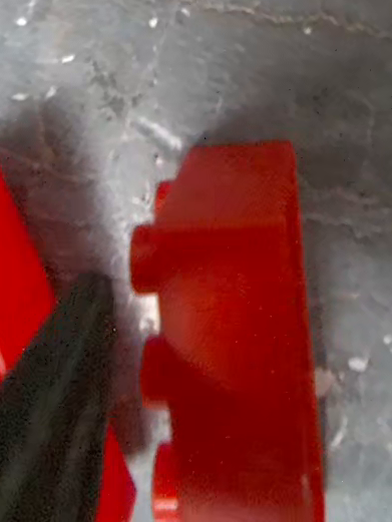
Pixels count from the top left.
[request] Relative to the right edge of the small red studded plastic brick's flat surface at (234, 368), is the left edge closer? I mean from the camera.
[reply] No
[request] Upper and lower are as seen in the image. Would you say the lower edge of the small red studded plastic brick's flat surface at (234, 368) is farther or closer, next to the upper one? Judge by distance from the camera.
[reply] Farther
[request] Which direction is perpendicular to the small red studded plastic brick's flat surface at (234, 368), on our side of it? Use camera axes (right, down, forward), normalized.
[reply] [-0.17, 0.43, -0.89]
